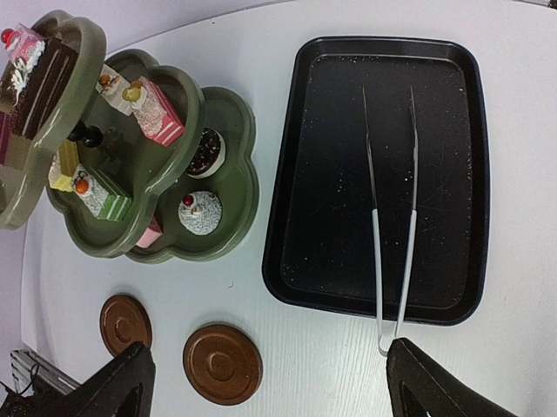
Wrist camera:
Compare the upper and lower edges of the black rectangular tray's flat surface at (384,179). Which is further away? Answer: upper
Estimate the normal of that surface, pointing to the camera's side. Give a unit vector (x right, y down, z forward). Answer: x=-0.30, y=-0.19, z=-0.94
